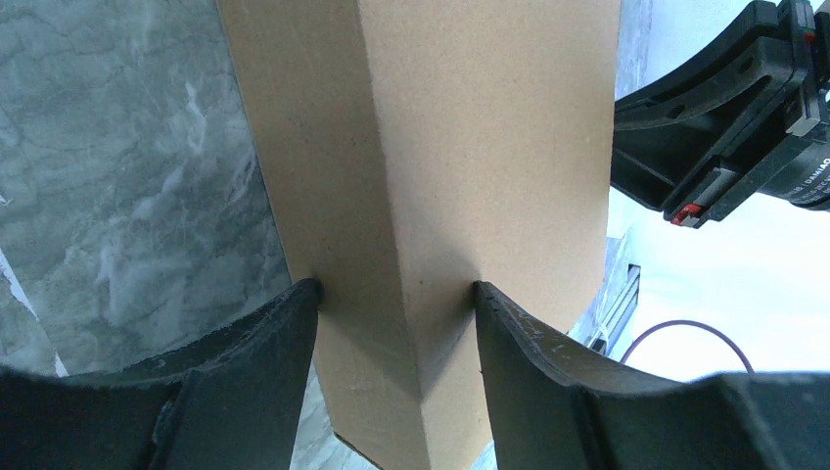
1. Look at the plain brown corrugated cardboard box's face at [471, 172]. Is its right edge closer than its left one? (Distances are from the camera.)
no
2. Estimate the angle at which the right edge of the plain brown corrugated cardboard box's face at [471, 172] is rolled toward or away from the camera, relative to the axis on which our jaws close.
49° away
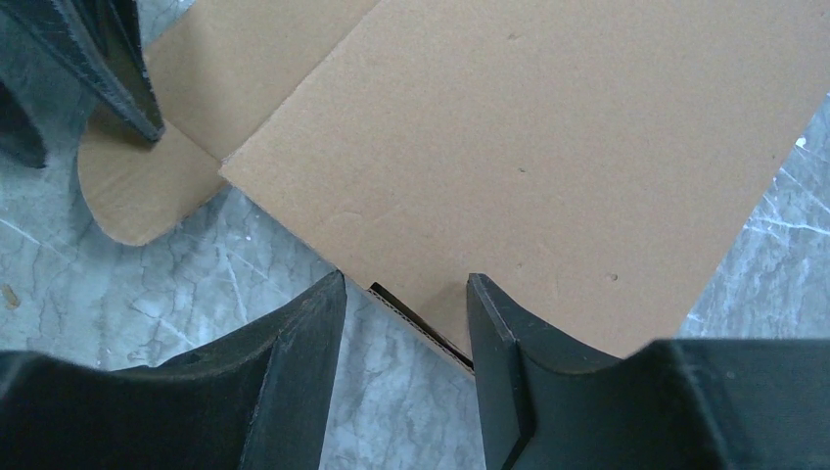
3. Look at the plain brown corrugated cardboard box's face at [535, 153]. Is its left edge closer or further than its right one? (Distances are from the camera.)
closer
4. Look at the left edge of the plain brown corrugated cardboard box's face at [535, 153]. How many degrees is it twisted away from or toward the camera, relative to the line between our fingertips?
15° toward
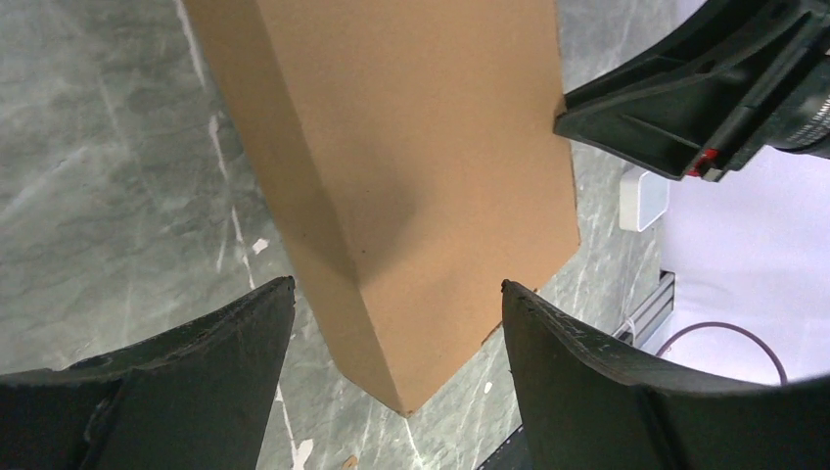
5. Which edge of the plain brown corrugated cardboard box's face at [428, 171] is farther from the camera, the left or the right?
right
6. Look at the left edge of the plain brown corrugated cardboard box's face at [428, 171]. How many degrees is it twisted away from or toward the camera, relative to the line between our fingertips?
42° toward
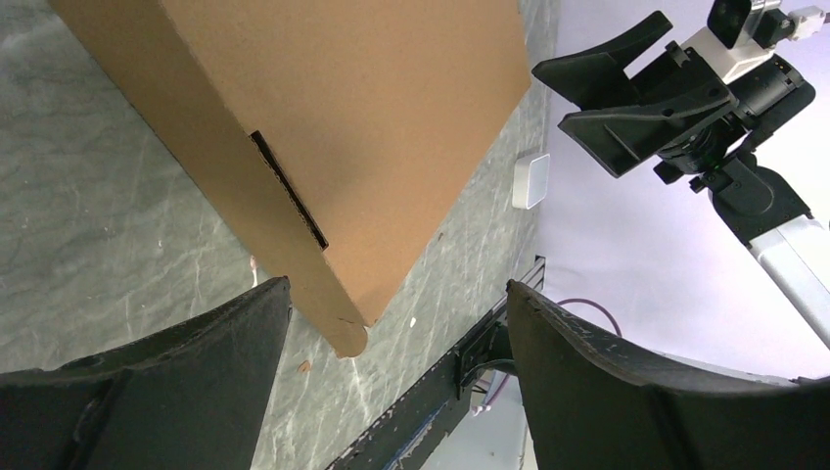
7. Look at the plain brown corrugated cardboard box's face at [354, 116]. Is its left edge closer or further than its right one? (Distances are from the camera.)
closer
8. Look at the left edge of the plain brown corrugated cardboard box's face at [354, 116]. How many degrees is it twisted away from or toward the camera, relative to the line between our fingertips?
57° toward
